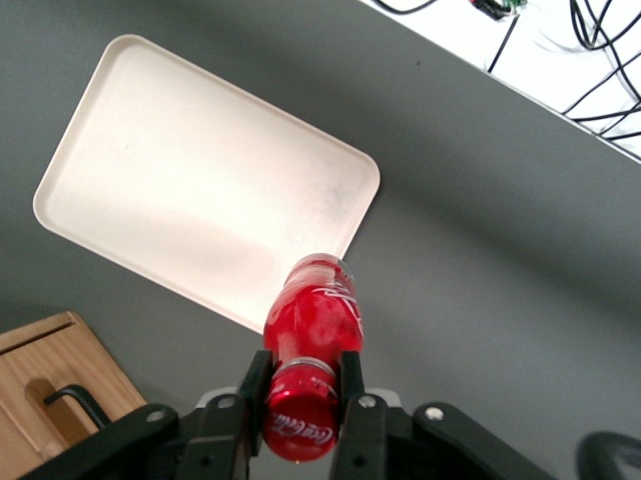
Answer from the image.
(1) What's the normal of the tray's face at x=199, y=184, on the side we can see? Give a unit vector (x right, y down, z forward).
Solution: [0.02, 0.05, -1.00]
